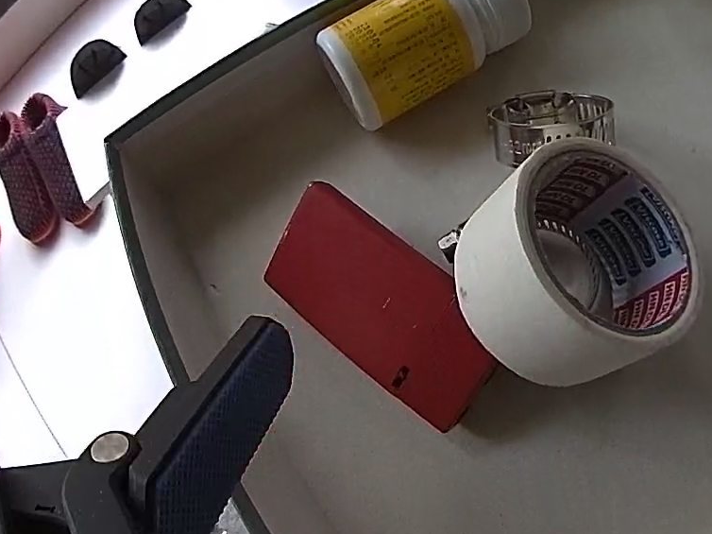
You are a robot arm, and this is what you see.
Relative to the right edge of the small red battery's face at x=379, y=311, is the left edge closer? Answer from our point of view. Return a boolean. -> False
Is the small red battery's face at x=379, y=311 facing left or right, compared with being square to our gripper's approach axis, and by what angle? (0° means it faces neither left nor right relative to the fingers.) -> Left by 14 degrees.
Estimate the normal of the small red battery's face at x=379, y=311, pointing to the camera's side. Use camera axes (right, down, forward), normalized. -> x=-0.49, y=0.00, z=-0.87
